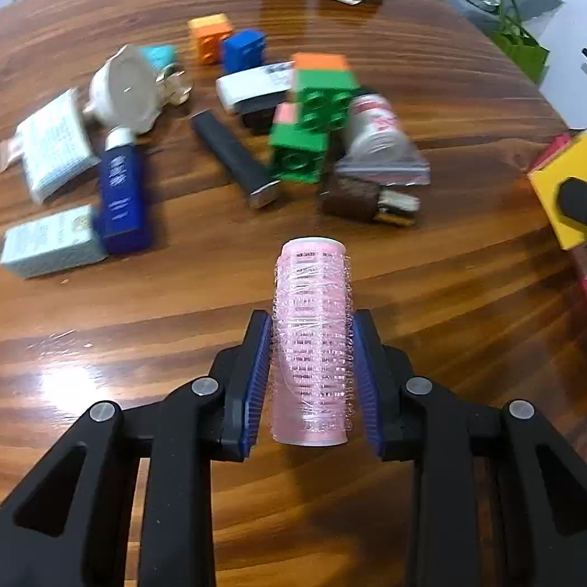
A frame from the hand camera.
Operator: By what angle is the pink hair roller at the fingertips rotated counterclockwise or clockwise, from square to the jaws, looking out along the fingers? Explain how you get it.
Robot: Ends: upper (314,237); lower (309,445)
Axis, lower to upper (right, down, forward): x=0.04, y=-0.96, z=0.26
Fingers: x=0.02, y=-0.43, z=0.90
Result: 2 deg clockwise
